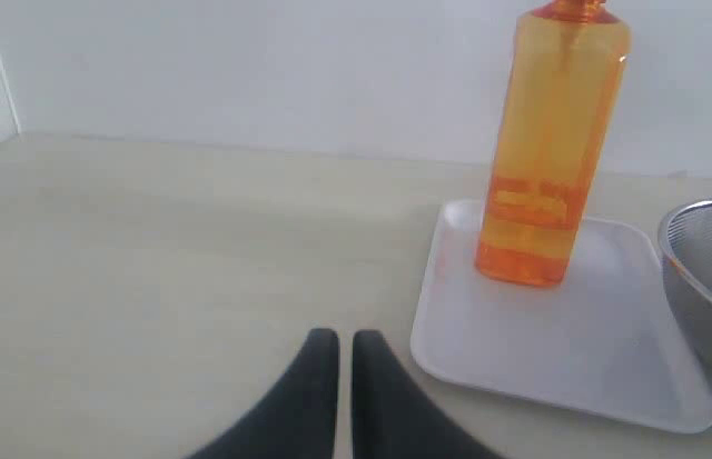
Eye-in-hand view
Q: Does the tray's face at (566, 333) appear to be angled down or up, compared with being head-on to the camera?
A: up
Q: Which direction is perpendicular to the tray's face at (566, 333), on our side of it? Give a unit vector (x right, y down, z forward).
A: x=0.05, y=-0.86, z=-0.51
